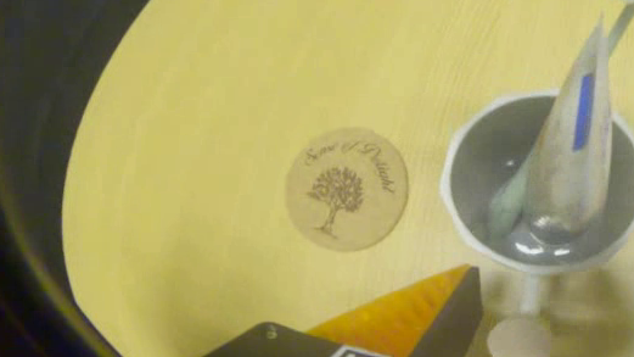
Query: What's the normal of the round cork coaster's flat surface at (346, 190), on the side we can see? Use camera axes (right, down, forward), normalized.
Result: (-0.50, -0.28, -0.82)
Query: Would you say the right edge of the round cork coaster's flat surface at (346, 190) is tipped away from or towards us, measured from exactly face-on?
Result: towards
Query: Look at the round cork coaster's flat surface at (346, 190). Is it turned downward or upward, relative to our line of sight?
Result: up
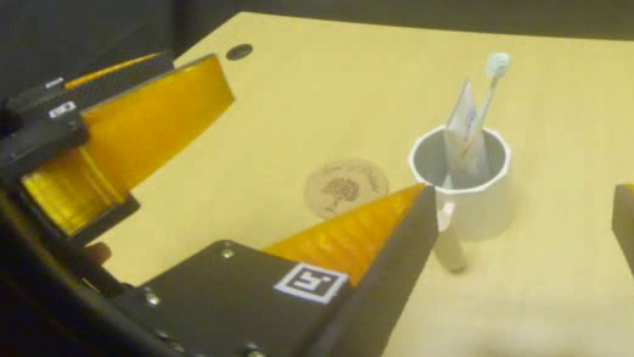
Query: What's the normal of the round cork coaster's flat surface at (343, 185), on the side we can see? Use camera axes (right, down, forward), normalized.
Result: (-0.35, -0.58, -0.74)
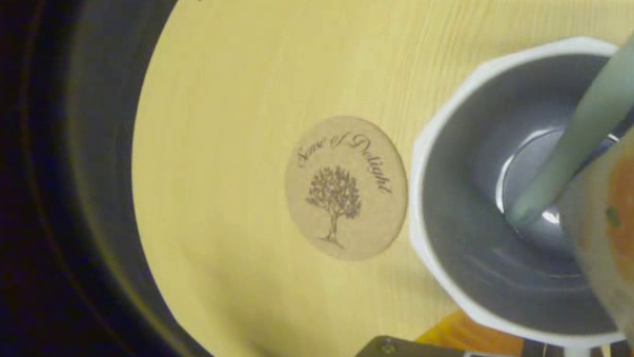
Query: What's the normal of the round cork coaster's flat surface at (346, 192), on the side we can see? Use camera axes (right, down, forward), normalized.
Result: (-0.66, -0.04, -0.75)
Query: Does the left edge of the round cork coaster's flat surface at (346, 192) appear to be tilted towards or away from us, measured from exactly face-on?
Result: away
